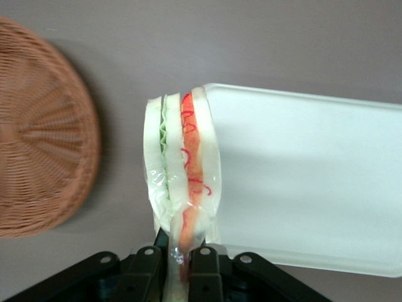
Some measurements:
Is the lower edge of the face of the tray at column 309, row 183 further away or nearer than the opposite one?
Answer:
further away
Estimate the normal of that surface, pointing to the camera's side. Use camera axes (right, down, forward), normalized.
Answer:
[-0.04, 0.18, -0.98]
